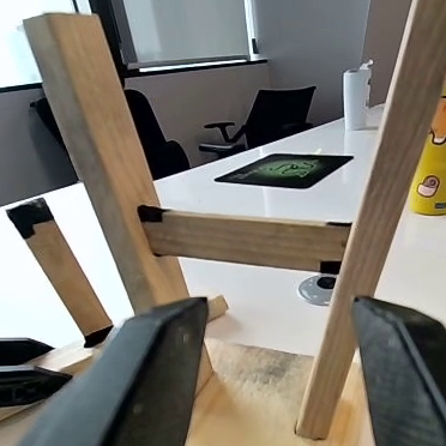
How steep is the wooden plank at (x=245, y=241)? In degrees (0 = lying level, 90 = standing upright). 2°
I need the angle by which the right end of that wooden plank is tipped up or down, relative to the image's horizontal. Down by 6°
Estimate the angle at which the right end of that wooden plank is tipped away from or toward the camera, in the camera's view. Toward by 23°
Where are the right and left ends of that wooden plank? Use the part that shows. (x=347, y=250) and (x=138, y=230)
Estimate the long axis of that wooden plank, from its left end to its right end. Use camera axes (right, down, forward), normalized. (0.90, 0.06, -0.42)
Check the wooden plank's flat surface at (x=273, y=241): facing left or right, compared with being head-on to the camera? Left
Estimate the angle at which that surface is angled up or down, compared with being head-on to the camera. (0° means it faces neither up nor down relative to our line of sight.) Down by 16°
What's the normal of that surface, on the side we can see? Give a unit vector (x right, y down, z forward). (-0.44, 0.23, -0.87)
